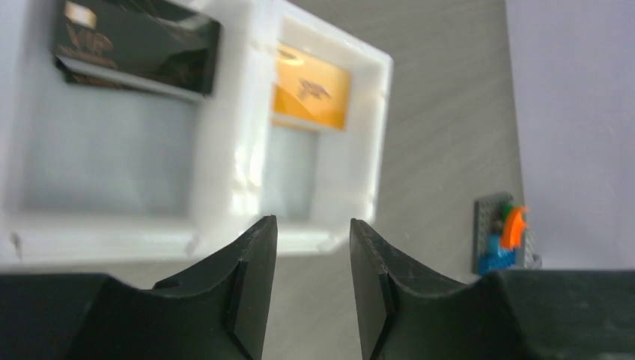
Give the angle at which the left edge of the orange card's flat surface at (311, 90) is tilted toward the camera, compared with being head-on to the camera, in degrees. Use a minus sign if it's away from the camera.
38

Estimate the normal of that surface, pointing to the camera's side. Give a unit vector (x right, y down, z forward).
x=0.62, y=0.11, z=-0.78

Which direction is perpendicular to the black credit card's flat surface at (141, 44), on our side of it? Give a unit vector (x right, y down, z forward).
x=0.62, y=0.12, z=-0.78

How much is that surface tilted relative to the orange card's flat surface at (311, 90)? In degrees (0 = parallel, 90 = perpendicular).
0°

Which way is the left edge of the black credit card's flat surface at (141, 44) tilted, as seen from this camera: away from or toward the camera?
Toward the camera

